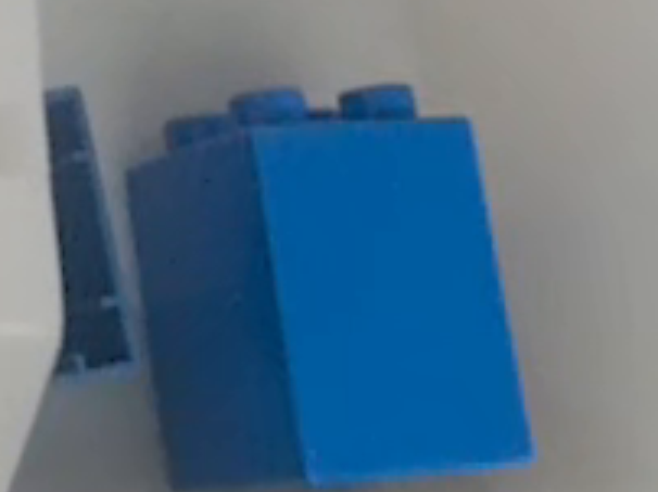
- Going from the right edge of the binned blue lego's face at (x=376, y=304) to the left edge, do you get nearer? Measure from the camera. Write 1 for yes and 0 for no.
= 1
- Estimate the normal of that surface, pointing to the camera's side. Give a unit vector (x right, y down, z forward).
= (0.51, -0.14, -0.85)
